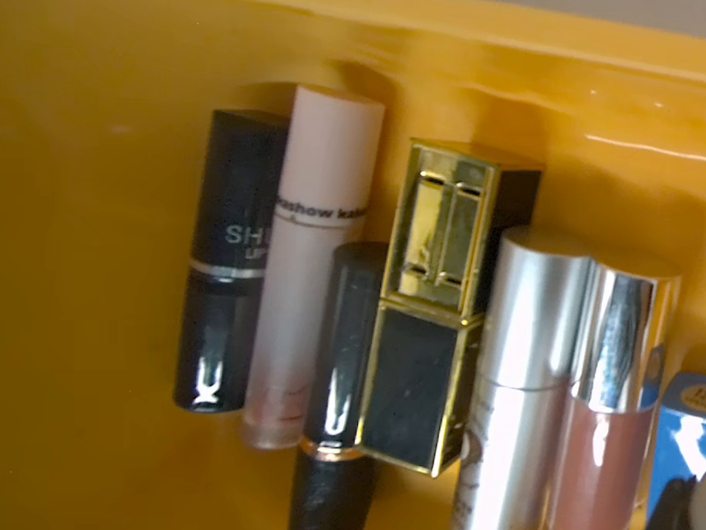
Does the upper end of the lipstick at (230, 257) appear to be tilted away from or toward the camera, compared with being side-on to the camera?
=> toward
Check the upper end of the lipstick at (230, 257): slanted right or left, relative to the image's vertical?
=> right
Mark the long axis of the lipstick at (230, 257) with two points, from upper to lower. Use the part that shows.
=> (252, 110) and (206, 414)
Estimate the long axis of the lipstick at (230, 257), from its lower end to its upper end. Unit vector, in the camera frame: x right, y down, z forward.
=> x=0.12, y=-0.93, z=-0.33
